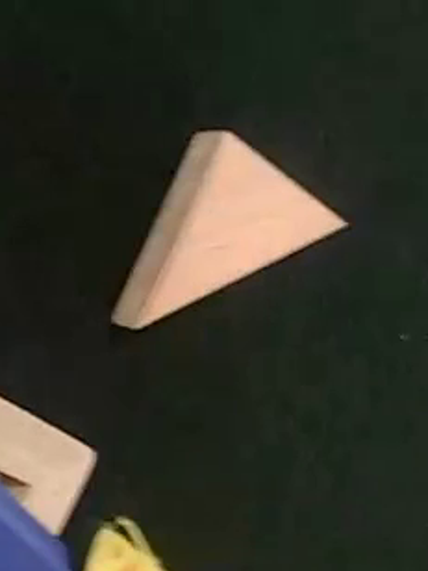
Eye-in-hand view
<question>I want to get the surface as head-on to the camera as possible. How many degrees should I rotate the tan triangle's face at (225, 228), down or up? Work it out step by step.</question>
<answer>Normal (right, down, forward): (0.65, 0.14, -0.75)
Result: turn it up by 7°</answer>
